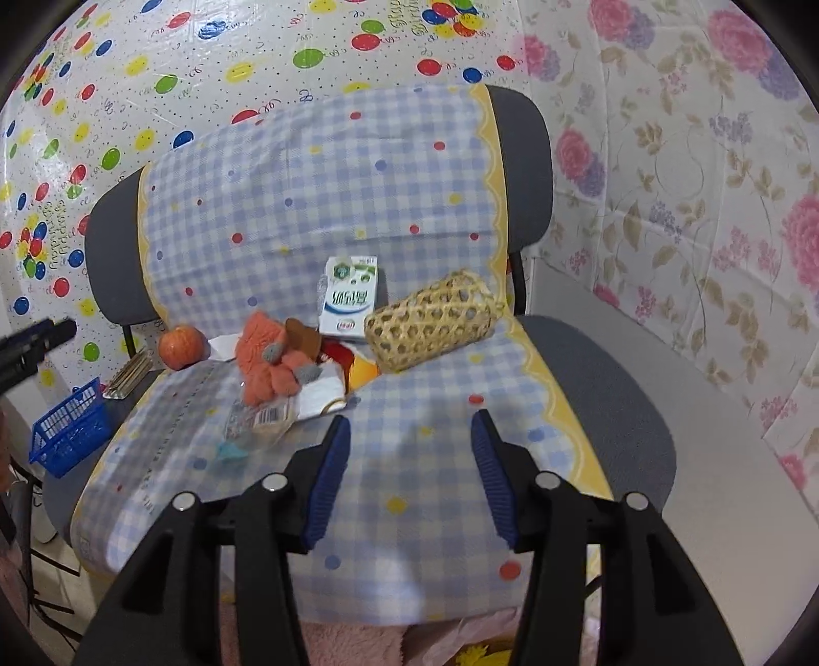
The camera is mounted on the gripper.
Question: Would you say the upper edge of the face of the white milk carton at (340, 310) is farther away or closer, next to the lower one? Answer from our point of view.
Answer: Farther away.

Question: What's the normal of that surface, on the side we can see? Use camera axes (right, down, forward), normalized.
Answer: [0.03, -0.38, -0.92]

